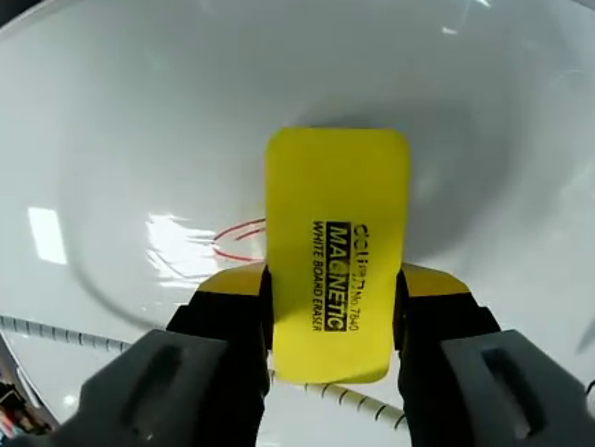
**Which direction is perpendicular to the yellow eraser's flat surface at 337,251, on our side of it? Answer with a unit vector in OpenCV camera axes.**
(-0.09, 0.22, -0.97)

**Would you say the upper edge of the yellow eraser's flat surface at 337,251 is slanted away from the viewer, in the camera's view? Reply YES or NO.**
NO

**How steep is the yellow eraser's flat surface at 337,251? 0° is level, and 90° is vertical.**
3°

